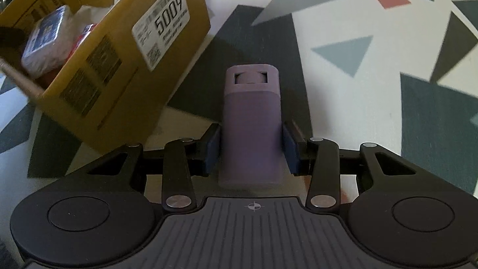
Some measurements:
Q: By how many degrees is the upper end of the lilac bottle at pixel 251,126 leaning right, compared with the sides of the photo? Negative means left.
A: 2
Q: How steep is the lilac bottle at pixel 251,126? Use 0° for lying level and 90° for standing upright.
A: 9 degrees.
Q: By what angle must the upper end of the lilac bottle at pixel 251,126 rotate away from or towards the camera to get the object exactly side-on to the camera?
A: Turn it 18 degrees towards the camera.
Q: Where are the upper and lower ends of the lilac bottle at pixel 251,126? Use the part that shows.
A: 253,64 and 249,188
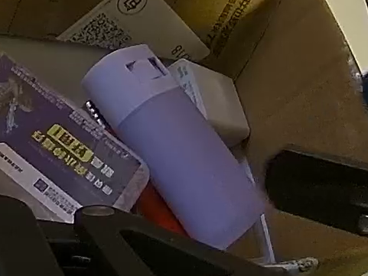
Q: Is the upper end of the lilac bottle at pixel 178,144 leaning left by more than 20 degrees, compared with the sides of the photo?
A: Yes.
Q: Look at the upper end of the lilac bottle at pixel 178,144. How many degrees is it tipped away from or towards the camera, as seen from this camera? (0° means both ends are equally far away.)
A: 4 degrees away from the camera.
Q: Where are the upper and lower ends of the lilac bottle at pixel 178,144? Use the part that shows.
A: 109,52 and 241,238
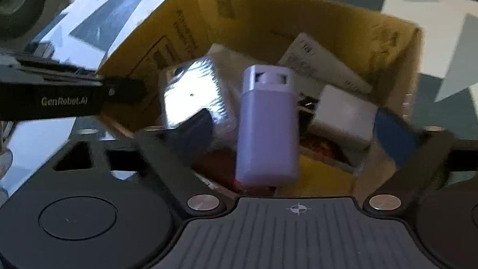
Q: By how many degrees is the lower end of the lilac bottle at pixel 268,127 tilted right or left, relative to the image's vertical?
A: 0 degrees.
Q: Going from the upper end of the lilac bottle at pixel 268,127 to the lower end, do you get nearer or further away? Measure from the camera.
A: Nearer.
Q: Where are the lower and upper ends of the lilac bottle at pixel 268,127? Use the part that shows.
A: 268,189 and 269,65
